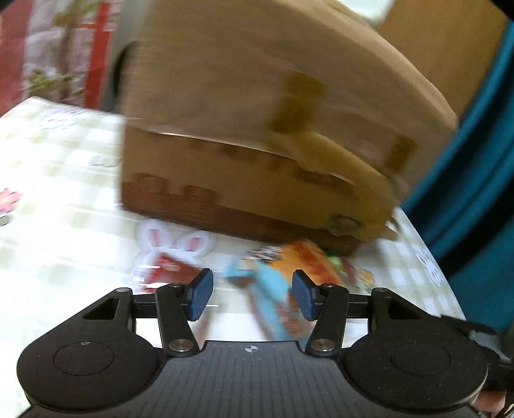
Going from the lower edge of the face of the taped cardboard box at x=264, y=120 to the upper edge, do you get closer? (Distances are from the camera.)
Yes
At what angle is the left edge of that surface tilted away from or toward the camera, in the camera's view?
Toward by 7 degrees
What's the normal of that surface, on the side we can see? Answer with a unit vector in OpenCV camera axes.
(0.08, 0.69, -0.72)
